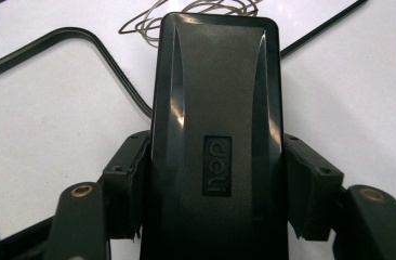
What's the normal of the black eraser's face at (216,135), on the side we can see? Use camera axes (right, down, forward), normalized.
[0.04, -0.25, -0.97]
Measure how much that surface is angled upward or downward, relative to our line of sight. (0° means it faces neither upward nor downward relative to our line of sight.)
up by 13°
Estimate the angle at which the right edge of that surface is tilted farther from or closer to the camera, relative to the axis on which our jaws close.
closer by 1°
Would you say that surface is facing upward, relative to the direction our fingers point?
yes
